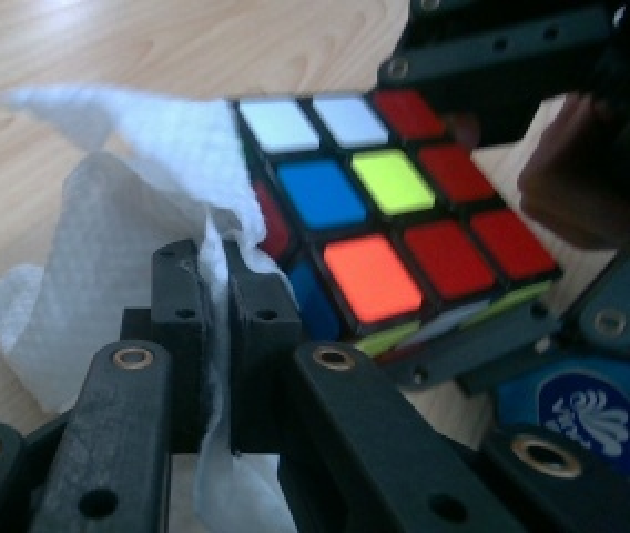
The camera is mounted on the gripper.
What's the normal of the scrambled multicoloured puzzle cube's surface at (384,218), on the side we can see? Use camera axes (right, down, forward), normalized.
x=0.45, y=-0.52, z=-0.73
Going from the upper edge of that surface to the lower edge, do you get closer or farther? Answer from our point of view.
Closer
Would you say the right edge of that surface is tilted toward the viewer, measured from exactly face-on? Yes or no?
No
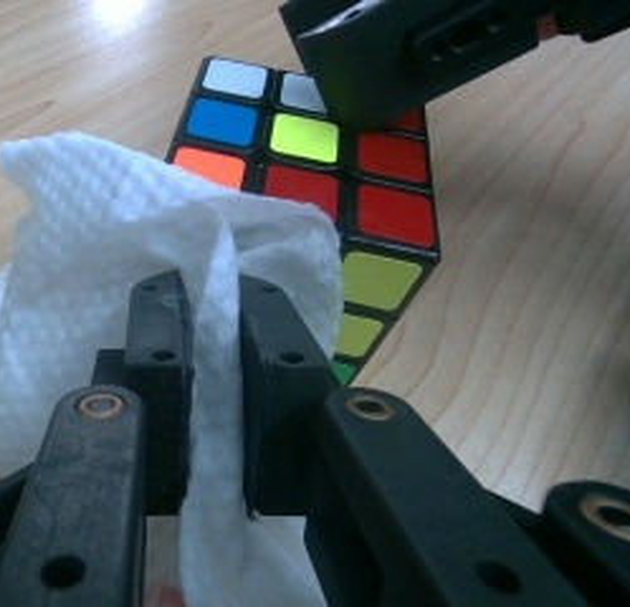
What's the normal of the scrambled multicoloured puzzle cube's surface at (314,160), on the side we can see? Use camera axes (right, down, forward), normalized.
x=0.28, y=-0.55, z=-0.78
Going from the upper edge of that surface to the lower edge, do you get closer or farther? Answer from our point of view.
Closer
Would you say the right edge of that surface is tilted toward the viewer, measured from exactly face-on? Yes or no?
No
